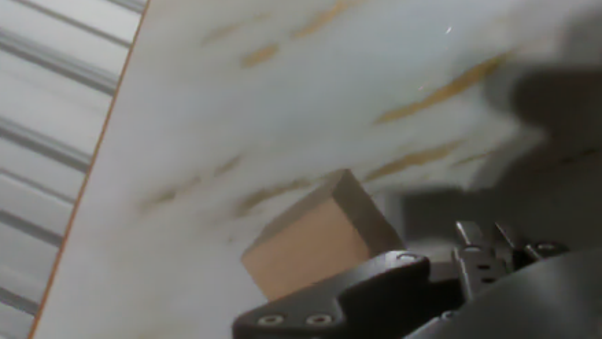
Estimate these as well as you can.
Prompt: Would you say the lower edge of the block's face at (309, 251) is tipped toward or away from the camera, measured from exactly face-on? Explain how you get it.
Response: Normal (right, down, forward): x=-0.23, y=0.21, z=-0.95
Result: Away

